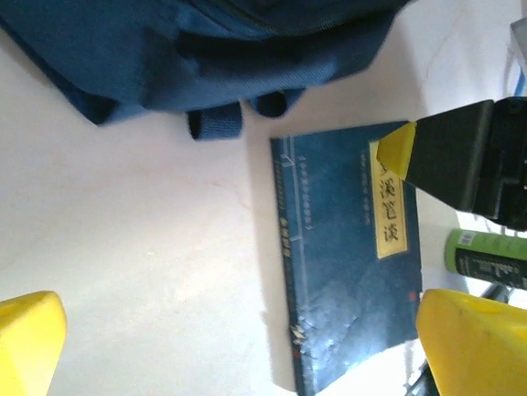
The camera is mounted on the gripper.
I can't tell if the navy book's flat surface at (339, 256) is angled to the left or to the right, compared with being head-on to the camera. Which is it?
to the right
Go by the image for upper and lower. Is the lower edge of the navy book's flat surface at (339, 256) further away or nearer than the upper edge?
further away
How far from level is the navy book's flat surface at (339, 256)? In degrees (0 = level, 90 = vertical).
4°
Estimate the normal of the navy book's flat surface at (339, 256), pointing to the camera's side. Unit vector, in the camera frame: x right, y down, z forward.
[0.58, 0.10, -0.81]
